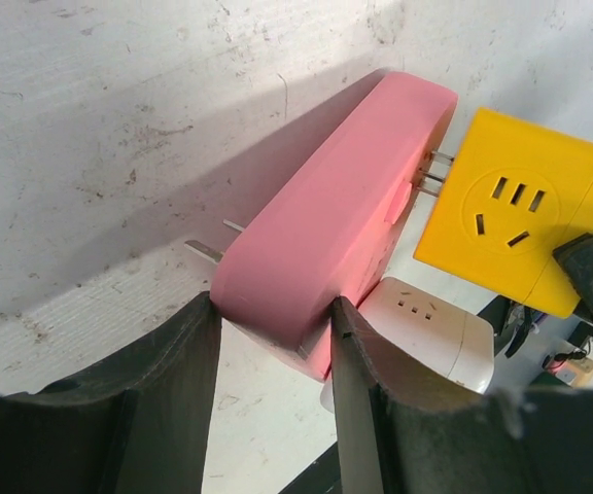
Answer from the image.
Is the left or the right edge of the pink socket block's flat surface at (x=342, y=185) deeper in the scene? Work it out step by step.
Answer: Normal (right, down, forward): x=0.12, y=-0.53, z=-0.84
Result: The right edge
